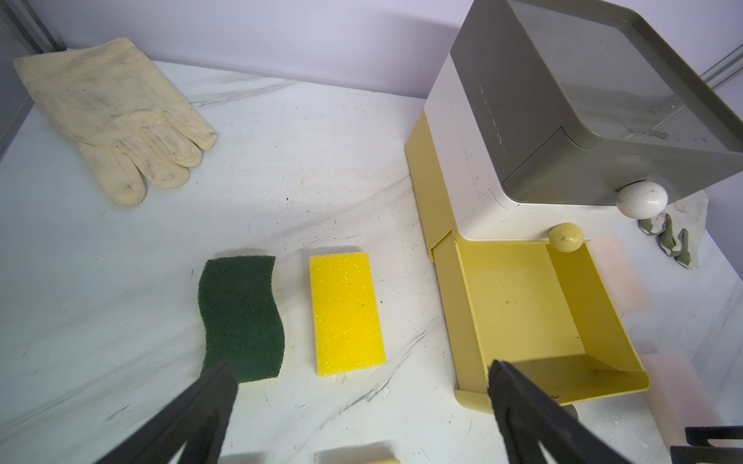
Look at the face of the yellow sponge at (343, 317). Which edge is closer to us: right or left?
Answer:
the left edge
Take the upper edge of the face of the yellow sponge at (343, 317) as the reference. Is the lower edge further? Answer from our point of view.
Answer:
no
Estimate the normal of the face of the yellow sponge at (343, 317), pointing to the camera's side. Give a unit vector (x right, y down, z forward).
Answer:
x=0.28, y=-0.44, z=-0.85
